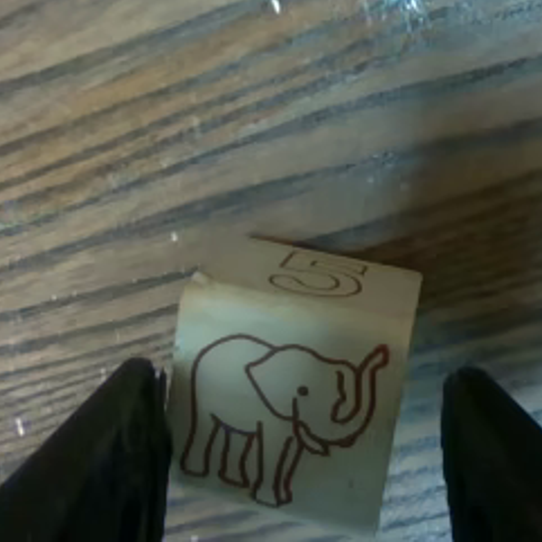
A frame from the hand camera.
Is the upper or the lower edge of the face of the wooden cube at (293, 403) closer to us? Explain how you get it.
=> Normal (right, down, forward): (-0.17, 0.08, -0.98)
Result: Upper.
